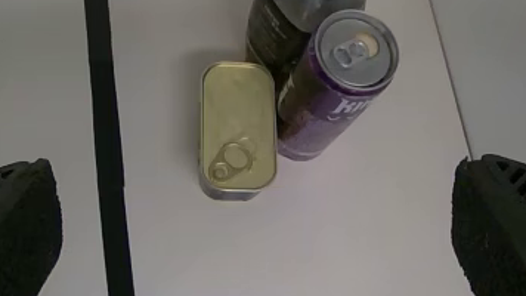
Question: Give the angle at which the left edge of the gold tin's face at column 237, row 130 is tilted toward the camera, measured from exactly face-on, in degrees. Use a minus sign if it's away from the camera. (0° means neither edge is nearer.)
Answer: 7

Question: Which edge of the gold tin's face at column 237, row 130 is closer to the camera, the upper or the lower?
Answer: the lower edge

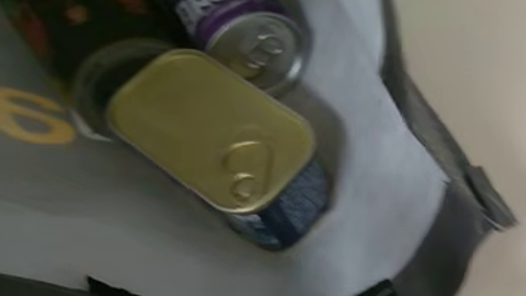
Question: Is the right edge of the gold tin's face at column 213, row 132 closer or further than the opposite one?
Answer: closer

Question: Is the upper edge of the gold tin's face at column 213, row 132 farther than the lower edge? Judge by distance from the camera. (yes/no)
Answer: yes

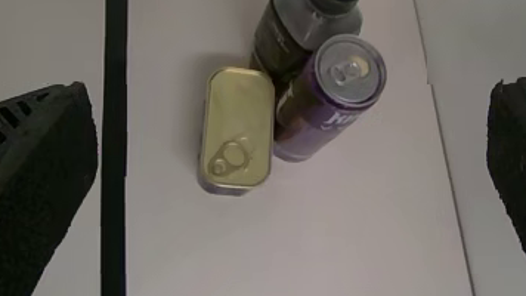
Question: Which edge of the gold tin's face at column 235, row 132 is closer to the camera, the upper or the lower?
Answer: the lower edge

